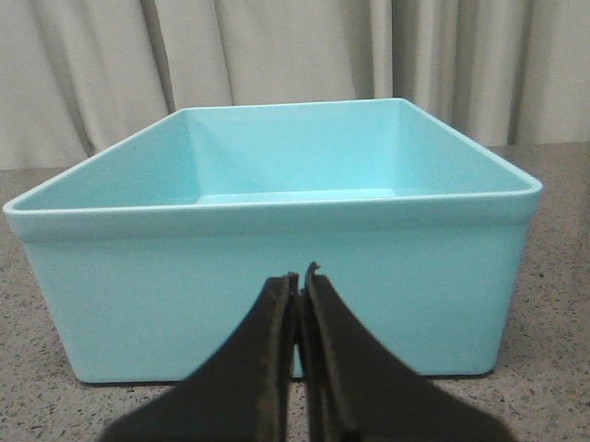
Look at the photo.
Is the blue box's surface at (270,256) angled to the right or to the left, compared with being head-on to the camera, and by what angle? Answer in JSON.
{"direction": "left", "degrees": 5}

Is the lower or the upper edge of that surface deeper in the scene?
Lower.

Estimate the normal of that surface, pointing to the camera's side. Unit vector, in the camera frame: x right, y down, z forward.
(-0.02, 0.47, -0.88)

